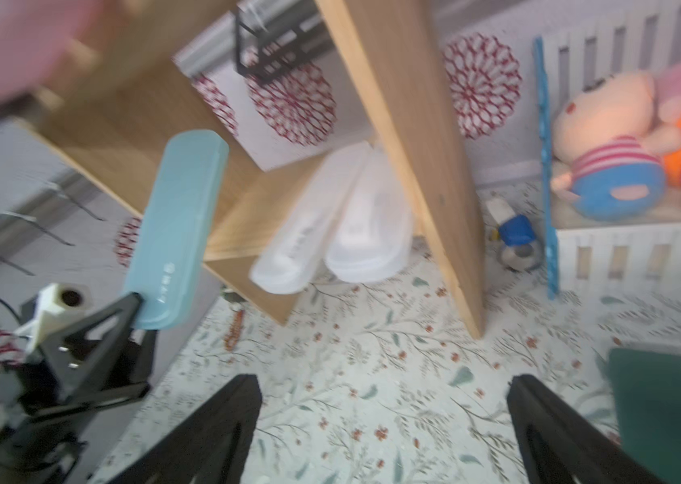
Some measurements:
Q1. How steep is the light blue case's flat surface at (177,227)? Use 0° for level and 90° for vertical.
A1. 35°.

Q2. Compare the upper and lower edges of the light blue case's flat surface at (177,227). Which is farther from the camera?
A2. The upper edge.

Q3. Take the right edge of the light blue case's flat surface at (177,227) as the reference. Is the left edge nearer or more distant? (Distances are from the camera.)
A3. More distant.

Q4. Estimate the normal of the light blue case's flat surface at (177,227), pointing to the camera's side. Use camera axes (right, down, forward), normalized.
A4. x=-0.30, y=-0.25, z=-0.92

